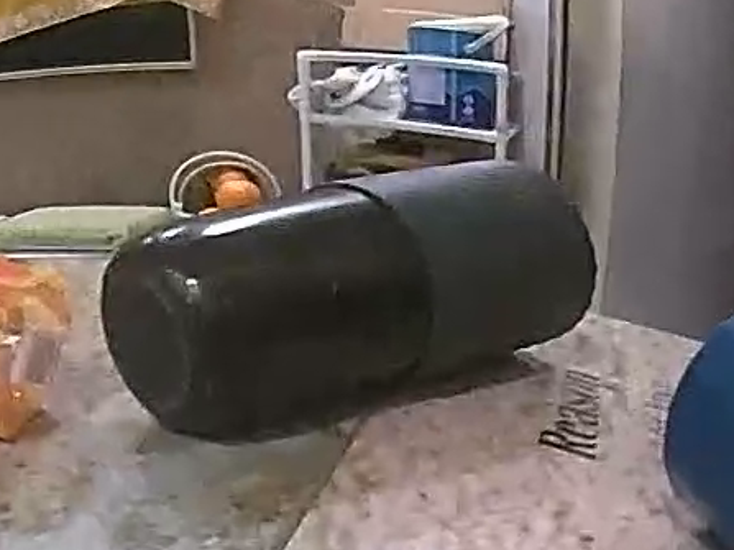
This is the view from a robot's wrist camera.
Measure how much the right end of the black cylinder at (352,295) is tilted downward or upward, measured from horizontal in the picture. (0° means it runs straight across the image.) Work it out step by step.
Ends: right (588,235); left (120,374)
Result: 17° up
